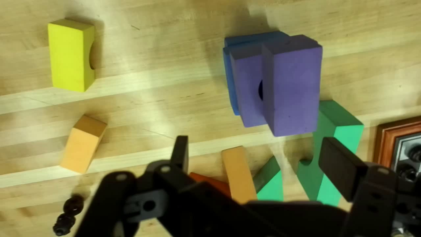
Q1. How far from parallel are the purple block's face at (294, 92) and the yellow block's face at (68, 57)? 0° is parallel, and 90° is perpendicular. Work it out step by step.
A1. Normal (right, down, forward): (0.09, 0.50, -0.86)
Other normal: (0.05, 0.50, -0.87)
Result: 2°

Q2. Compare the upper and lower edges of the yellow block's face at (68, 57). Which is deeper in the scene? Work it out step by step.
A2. Normal (right, down, forward): (0.05, 0.50, -0.87)
Result: lower

